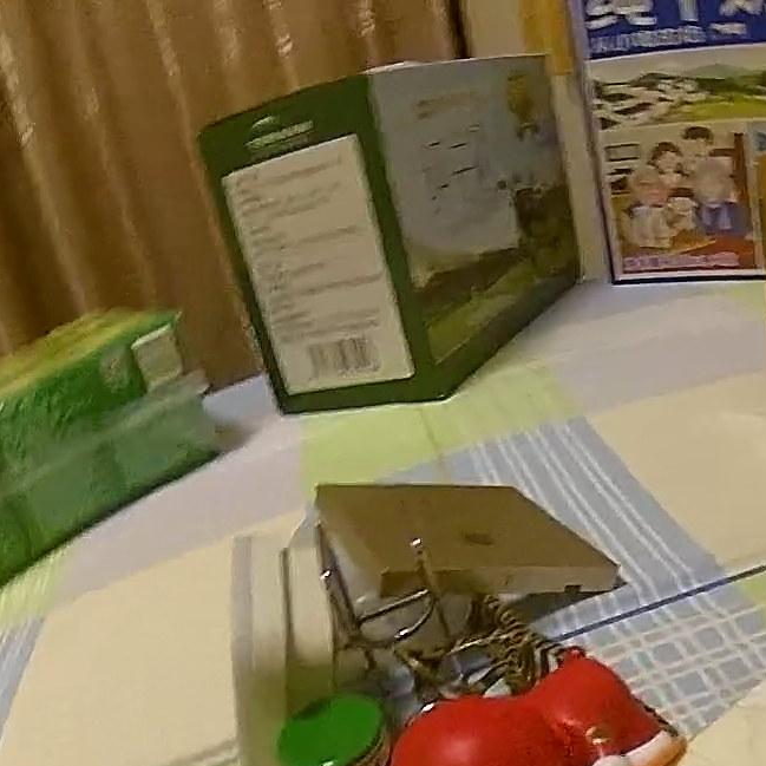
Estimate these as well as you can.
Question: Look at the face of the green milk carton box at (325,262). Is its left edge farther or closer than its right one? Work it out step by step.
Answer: Normal (right, down, forward): [-0.46, 0.37, -0.81]
Result: Farther

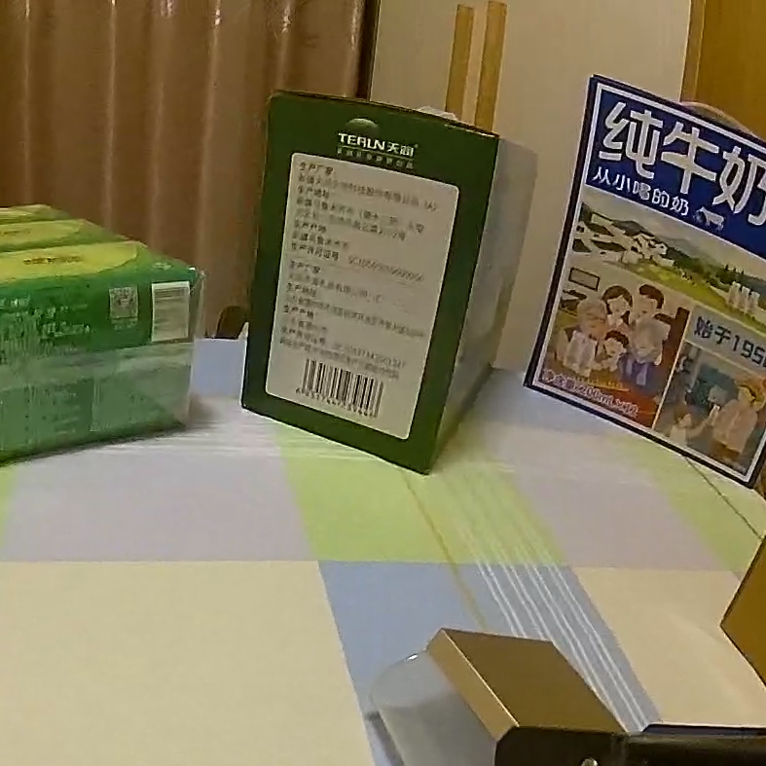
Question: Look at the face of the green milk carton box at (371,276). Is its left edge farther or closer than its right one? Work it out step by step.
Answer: Normal (right, down, forward): [-0.29, 0.28, -0.92]
Result: Farther

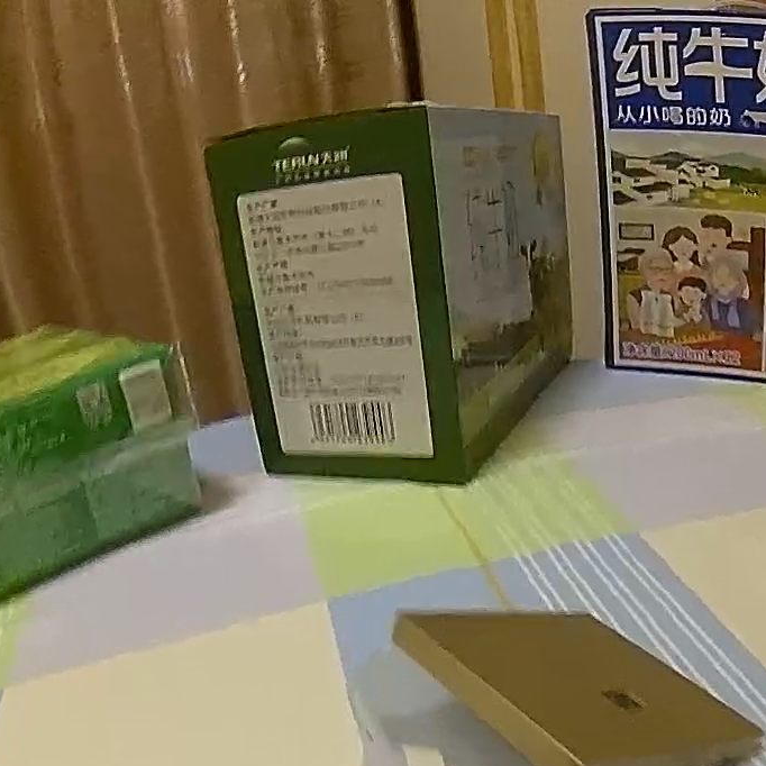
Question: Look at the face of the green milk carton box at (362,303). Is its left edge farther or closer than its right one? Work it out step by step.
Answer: Normal (right, down, forward): [-0.39, 0.29, -0.87]
Result: Farther

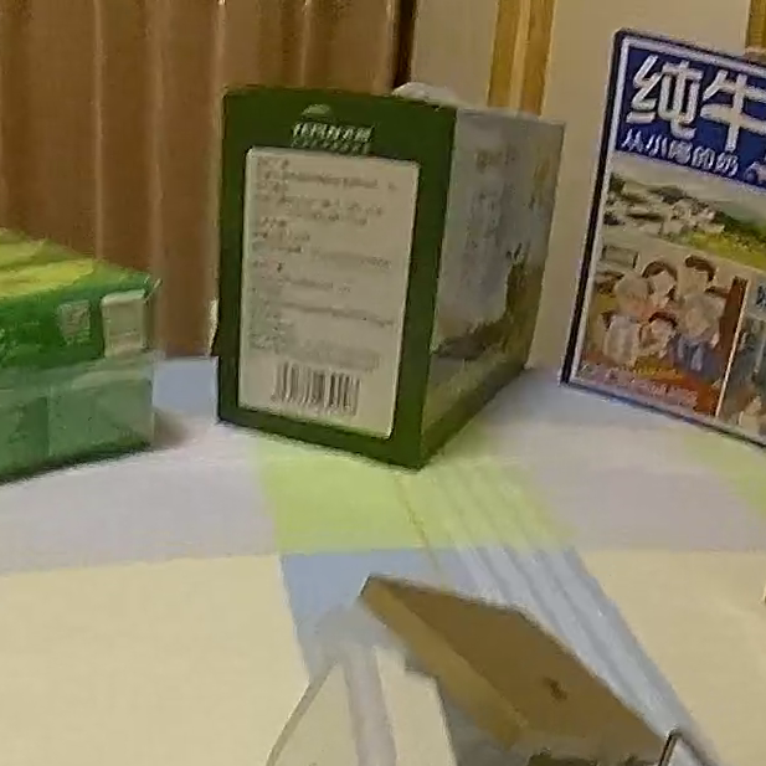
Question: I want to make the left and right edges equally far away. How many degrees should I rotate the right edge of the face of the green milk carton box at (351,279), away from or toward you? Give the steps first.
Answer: Normal (right, down, forward): [-0.36, 0.25, -0.90]
Result: Turn it 23° away from me

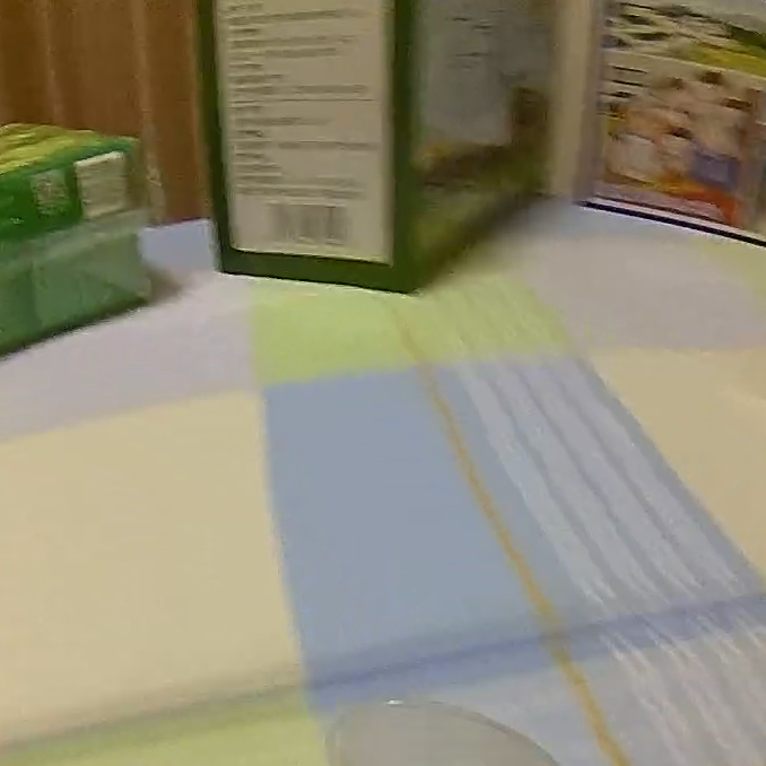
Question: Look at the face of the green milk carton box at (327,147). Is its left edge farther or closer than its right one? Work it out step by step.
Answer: Normal (right, down, forward): [-0.40, 0.42, -0.82]
Result: Farther

